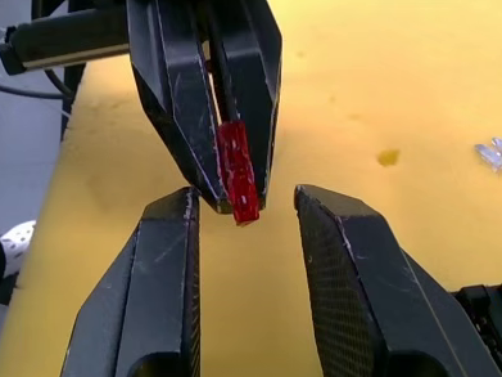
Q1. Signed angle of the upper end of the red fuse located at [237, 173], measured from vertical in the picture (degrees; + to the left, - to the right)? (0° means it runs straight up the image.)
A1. 13

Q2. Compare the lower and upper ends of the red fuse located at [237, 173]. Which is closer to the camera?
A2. lower

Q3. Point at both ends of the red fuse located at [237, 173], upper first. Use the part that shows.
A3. [226, 122] and [249, 224]

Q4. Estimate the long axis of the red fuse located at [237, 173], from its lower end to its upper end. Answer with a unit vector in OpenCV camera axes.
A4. [-0.21, -0.85, 0.49]

